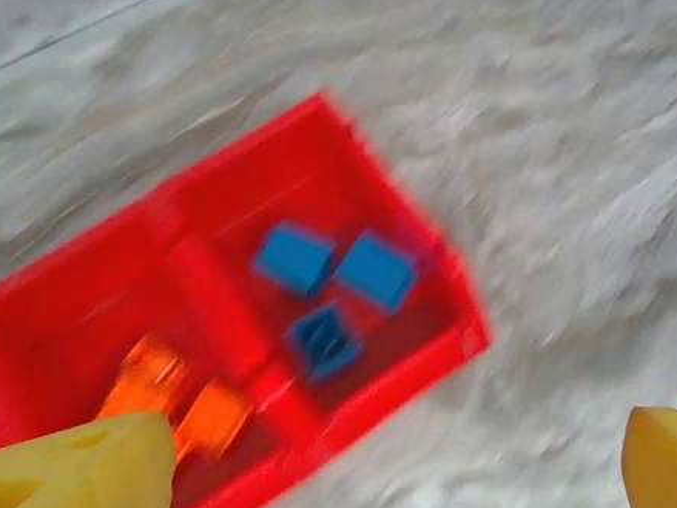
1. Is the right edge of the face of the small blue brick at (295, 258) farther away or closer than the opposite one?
closer
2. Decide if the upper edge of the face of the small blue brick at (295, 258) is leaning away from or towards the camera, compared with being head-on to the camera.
away from the camera
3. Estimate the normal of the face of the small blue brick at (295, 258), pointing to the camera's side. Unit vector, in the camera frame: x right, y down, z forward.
[-0.09, -0.30, -0.95]
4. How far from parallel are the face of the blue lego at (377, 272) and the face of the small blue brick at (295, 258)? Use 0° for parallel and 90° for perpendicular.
2°
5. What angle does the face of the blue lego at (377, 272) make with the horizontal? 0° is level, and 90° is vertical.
2°
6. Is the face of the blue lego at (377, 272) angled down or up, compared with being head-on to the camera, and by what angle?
14° up
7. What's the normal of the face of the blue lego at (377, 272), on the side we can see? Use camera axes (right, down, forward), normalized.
[-0.09, -0.26, -0.96]
